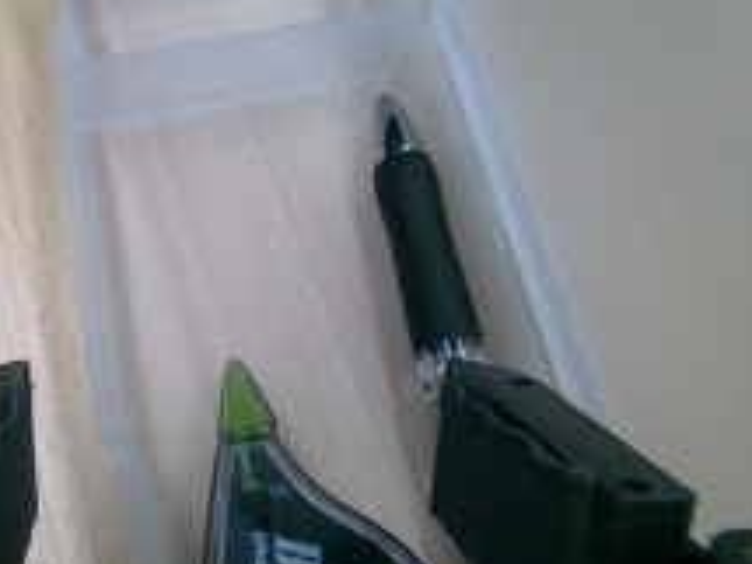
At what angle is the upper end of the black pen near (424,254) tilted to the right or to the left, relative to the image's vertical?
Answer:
14° left
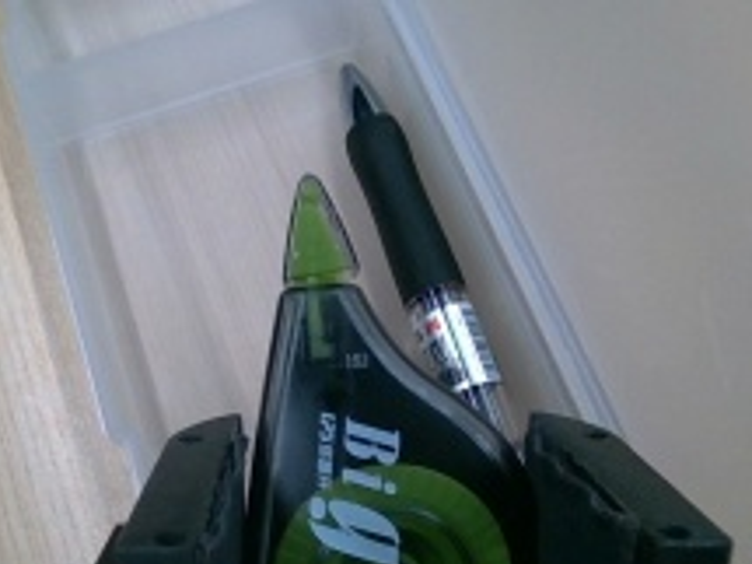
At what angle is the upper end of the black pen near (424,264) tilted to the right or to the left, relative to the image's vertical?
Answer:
23° left
